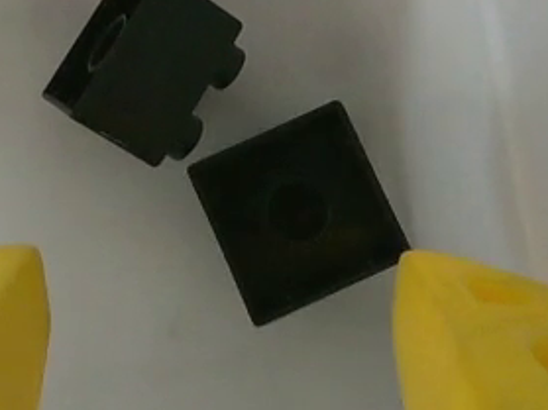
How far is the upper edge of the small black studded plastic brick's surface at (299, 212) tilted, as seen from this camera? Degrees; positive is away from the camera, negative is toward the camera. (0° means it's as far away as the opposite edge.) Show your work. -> Normal (right, down, forward): [0.08, 0.10, -0.99]
Result: -6
